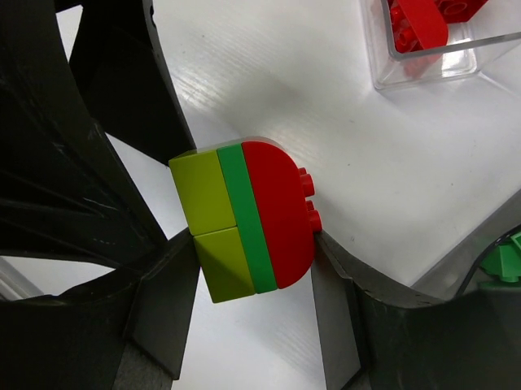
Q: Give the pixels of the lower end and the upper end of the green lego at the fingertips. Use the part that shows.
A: 268,291 and 227,146
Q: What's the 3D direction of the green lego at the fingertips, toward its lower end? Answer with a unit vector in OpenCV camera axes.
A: x=0.25, y=0.95, z=0.19
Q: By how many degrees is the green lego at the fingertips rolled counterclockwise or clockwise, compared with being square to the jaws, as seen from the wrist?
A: Counterclockwise by 18 degrees
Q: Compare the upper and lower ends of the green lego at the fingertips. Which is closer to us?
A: The upper end
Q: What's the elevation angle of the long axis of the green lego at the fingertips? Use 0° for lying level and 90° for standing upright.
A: 13 degrees
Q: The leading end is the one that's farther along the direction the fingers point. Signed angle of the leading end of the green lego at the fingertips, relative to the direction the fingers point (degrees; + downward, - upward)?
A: -52
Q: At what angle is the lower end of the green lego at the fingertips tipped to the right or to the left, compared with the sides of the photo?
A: To the right by 16 degrees
